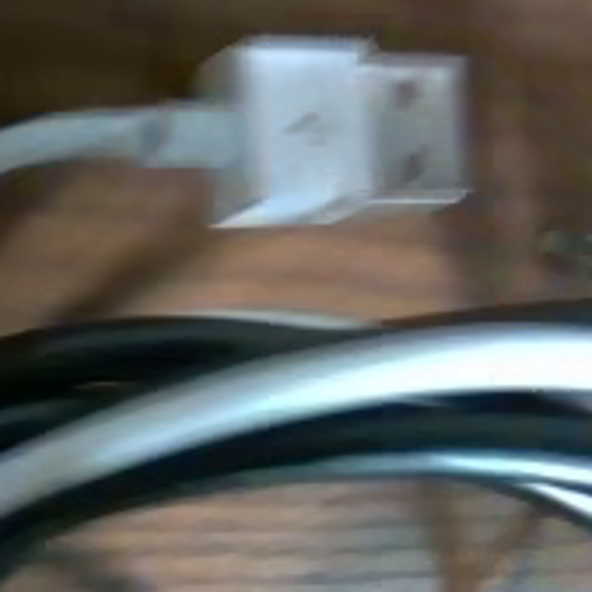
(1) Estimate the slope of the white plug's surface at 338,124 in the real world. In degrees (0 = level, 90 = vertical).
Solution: 9°
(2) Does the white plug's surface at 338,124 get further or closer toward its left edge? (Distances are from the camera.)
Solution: Closer
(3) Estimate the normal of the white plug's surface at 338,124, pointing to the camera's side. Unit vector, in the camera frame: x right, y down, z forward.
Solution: x=0.72, y=0.09, z=-0.69
